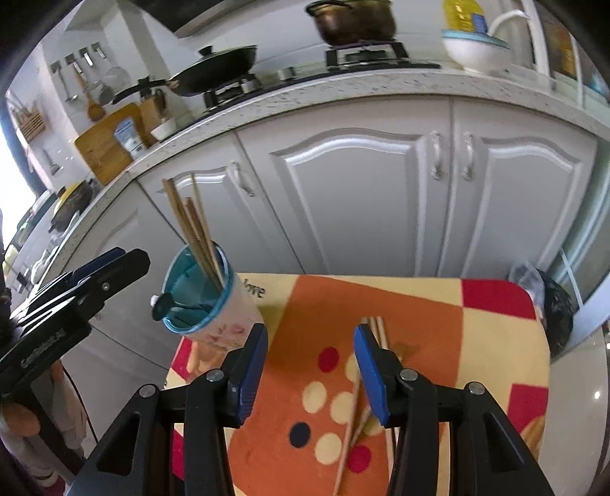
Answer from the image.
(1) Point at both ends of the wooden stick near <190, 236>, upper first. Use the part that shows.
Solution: <165, 178> and <219, 292>
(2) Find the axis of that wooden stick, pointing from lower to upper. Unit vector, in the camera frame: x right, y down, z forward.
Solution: x=-0.25, y=-0.86, z=-0.44
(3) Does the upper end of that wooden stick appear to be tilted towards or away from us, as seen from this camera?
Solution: towards
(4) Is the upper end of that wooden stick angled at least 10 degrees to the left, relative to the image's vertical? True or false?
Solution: true
